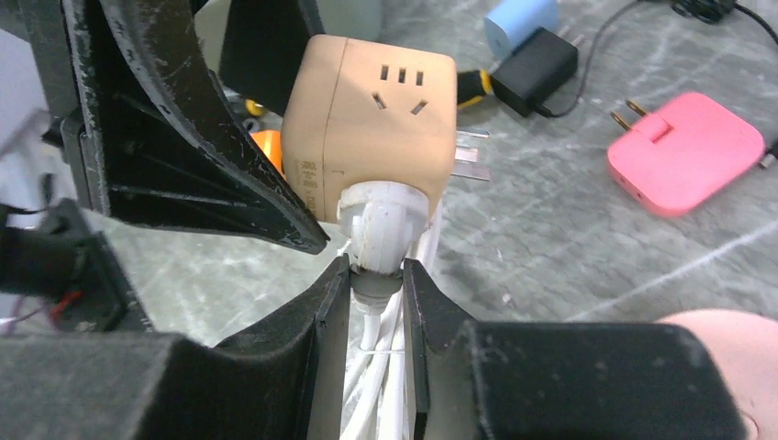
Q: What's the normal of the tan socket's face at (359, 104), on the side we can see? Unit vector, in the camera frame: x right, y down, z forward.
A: (0.08, -0.42, -0.90)
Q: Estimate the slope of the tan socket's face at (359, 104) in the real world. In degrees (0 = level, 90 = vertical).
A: 28°.
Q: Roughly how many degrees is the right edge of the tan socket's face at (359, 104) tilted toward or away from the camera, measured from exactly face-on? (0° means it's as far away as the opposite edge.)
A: Away from the camera by 1°.
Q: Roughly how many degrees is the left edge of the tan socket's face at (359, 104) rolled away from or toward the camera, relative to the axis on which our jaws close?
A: Toward the camera by 6°.
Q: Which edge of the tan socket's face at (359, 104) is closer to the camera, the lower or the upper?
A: The lower edge.
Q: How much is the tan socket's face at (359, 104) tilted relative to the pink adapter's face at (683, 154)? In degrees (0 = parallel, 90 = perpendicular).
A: 29°.
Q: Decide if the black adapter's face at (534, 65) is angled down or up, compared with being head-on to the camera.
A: Up.
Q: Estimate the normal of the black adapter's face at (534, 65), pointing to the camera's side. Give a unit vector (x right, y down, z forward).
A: (-0.39, -0.28, -0.88)
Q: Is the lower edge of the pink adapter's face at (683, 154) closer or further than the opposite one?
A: Closer.
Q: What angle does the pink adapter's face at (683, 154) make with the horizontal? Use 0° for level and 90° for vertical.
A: 1°.
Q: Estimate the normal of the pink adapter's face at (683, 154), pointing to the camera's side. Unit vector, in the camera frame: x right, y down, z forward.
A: (-0.41, -0.30, -0.86)
